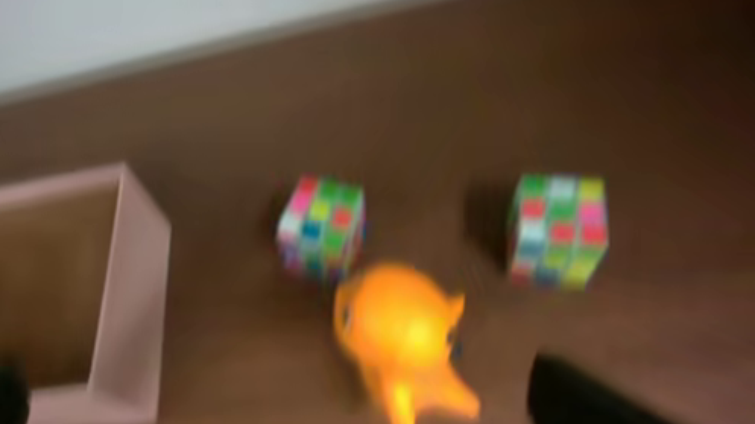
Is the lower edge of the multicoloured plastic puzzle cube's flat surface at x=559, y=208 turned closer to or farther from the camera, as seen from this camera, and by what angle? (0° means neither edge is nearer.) Closer to the camera by 34°.
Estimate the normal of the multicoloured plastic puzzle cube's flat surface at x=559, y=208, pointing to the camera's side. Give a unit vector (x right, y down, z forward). x=-0.04, y=-0.53, z=-0.85
